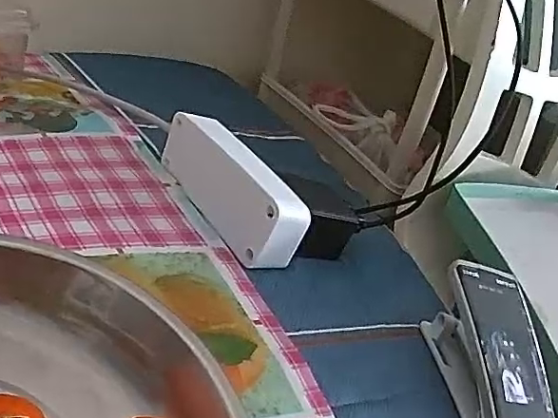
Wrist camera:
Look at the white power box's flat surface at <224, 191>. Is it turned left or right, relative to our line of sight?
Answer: left
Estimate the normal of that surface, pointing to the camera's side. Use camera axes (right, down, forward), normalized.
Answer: (-0.68, -0.06, -0.73)
